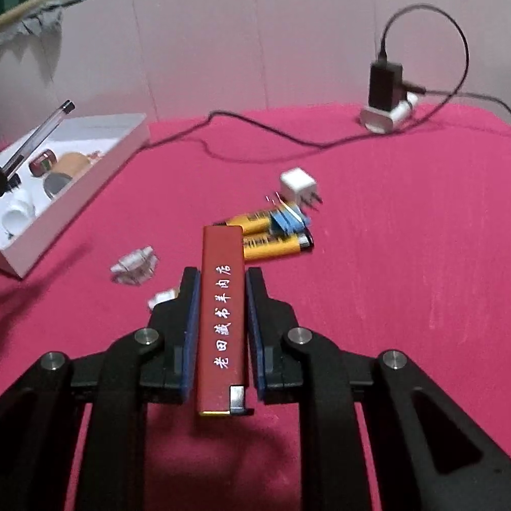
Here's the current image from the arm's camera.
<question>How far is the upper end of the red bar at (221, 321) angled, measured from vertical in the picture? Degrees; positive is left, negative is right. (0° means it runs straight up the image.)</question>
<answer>-1</answer>
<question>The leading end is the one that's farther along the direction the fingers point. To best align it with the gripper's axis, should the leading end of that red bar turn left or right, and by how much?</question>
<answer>turn it 1° left</answer>
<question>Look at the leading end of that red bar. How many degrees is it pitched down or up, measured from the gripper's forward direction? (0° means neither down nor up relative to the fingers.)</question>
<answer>26° up</answer>
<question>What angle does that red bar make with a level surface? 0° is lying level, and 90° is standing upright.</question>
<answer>5°</answer>
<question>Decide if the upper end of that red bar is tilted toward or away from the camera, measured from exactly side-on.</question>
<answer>away</answer>
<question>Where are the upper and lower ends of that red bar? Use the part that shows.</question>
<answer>(224, 225) and (219, 416)</answer>
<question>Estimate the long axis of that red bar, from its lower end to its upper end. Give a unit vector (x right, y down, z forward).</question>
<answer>(-0.05, -0.79, 0.61)</answer>
